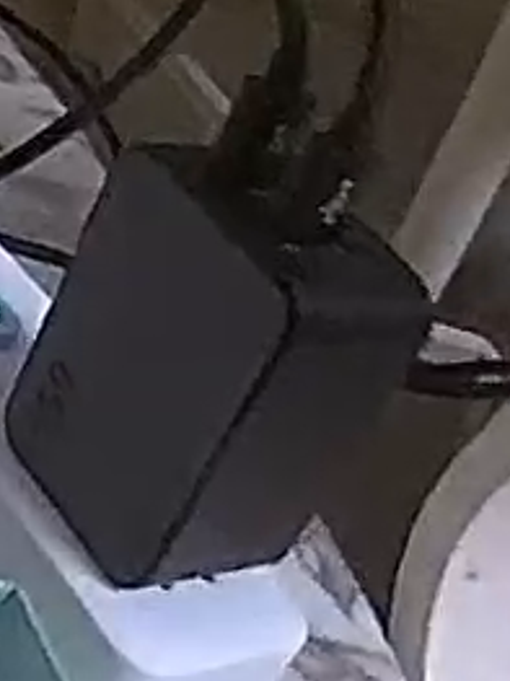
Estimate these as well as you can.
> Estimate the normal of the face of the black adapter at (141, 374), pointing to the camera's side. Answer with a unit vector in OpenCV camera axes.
(-0.64, 0.10, -0.76)
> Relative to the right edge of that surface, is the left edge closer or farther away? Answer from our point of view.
Farther away.
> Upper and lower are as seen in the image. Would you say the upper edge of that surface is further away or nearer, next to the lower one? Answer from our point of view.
Nearer.
